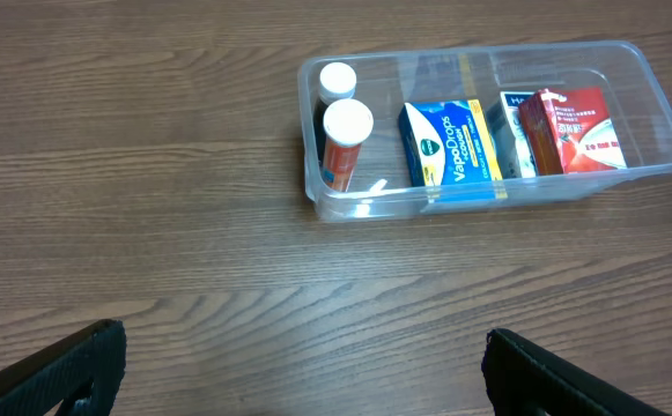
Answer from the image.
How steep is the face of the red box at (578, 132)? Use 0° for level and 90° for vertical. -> 8 deg.
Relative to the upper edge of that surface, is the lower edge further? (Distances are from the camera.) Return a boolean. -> False
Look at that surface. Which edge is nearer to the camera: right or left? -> Left.
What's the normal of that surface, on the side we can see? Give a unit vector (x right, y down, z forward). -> x=0.26, y=-0.28, z=-0.92
